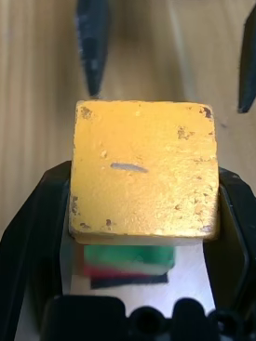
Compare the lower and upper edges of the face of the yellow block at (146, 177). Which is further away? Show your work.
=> Normal (right, down, forward): (0.04, -0.32, -0.95)
Result: the upper edge
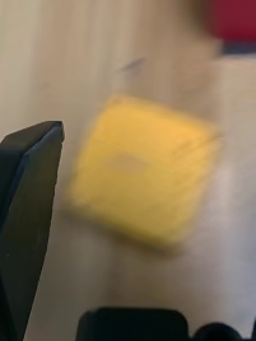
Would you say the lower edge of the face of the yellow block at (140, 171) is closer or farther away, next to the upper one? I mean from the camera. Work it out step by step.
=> Normal (right, down, forward): (-0.19, -0.27, -0.95)
Result: closer
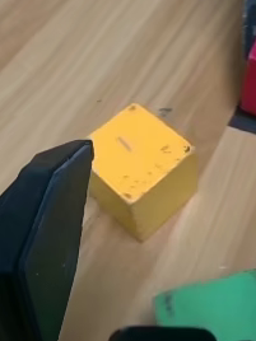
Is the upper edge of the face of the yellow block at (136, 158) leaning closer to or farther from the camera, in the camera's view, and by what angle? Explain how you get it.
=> Normal (right, down, forward): (-0.12, -0.54, -0.83)
Result: 35° farther from the camera
